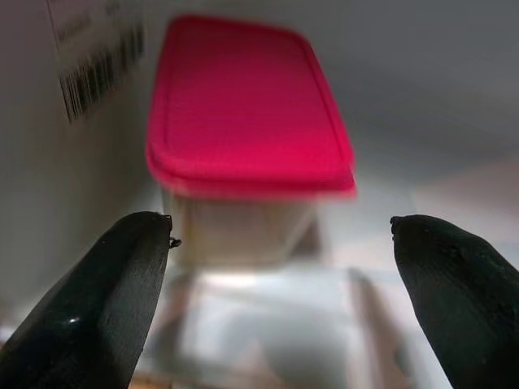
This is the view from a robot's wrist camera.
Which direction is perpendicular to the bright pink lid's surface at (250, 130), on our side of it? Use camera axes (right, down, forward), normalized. x=0.22, y=-0.61, z=-0.76
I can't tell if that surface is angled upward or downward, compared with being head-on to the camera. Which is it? upward
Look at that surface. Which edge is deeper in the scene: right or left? the right edge
